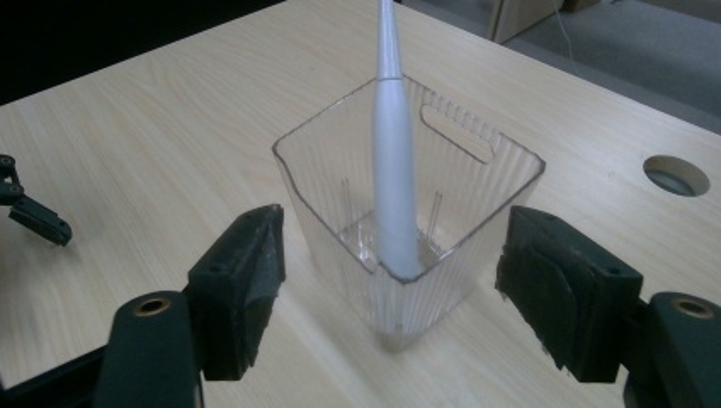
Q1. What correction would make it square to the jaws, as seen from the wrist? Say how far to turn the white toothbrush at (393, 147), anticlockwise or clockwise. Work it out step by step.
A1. Ends: upper (386, 0); lower (399, 279)
Axis, lower to upper (right, down, forward): [-0.05, -1.00, -0.02]
Fingers: [-0.01, -0.31, 0.95]
Result: Turn it 3 degrees clockwise.

